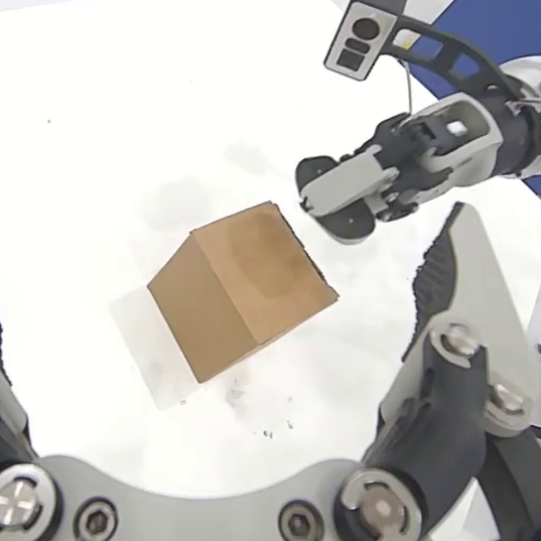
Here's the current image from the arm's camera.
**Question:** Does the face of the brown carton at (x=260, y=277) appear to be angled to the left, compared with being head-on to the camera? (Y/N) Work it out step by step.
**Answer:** Normal (right, down, forward): [0.49, -0.36, -0.80]
Result: N

